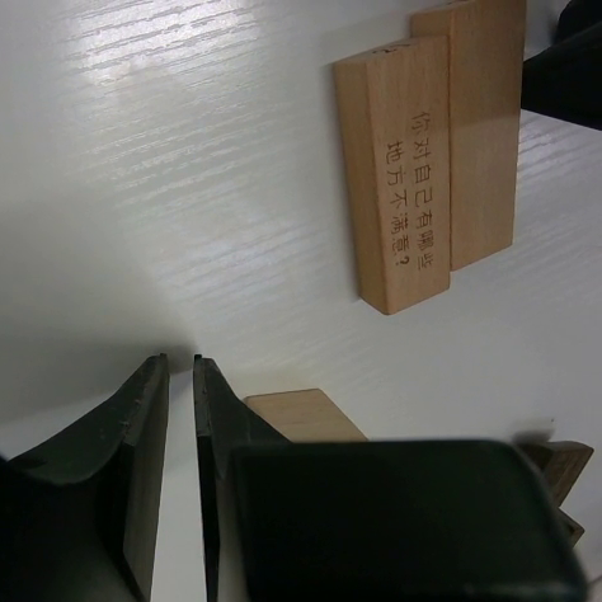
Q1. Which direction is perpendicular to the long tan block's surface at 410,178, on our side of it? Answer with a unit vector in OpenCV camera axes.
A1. (0.46, 0.41, -0.79)

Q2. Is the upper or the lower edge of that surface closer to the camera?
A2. upper

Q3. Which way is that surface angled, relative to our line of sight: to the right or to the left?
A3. right

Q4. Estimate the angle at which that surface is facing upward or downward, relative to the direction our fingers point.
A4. up by 24 degrees

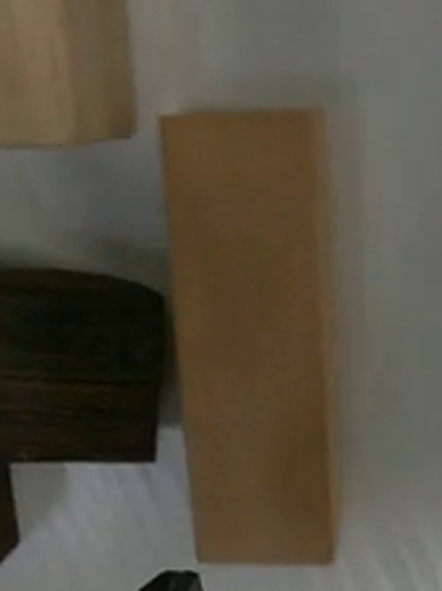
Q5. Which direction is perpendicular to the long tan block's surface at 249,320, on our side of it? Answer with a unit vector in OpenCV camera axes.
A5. (-0.19, 0.18, -0.96)

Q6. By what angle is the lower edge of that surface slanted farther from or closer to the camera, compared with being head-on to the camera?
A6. farther by 12 degrees

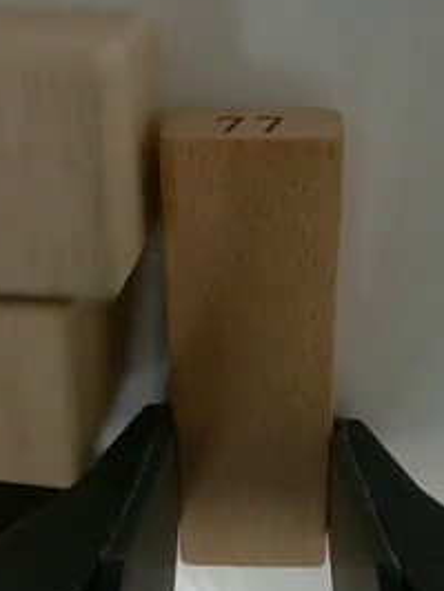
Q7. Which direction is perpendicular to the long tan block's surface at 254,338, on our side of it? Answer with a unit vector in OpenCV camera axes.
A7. (-0.08, 0.45, -0.89)

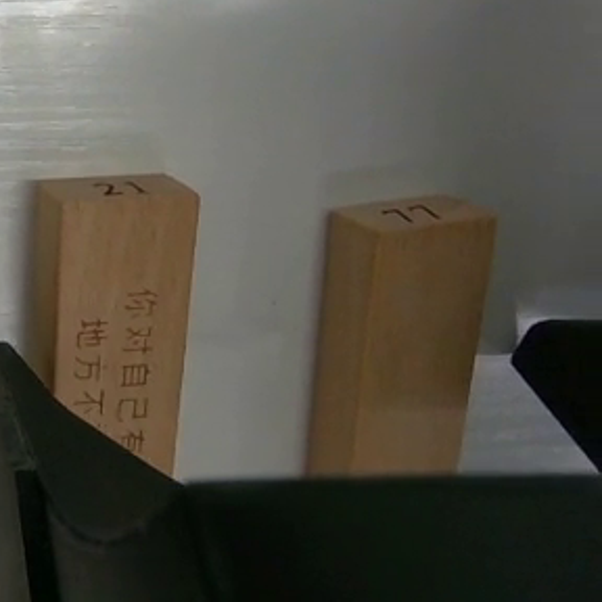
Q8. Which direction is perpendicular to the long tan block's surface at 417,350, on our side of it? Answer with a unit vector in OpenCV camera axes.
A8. (0.48, 0.38, -0.79)

